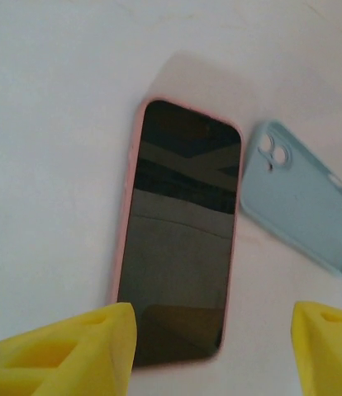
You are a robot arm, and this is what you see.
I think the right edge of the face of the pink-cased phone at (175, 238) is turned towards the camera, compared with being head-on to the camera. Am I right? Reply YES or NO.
NO
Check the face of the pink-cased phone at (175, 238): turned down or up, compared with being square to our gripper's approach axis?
Up.
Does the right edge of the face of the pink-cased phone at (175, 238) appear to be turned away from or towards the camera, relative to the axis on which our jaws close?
Away from the camera.
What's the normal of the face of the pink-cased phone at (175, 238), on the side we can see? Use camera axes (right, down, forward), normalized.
(0.48, -0.06, -0.87)
